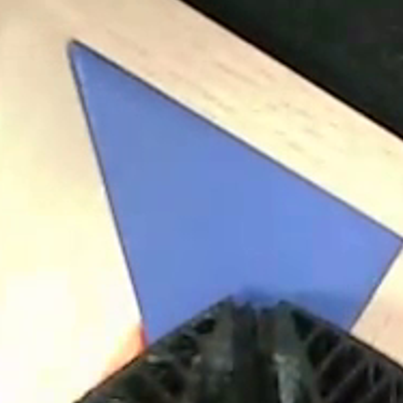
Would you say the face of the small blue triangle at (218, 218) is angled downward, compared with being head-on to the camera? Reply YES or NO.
YES
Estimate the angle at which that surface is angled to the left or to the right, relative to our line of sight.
To the left by 3 degrees.
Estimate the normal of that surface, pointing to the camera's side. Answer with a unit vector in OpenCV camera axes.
[-0.07, 0.17, -0.98]
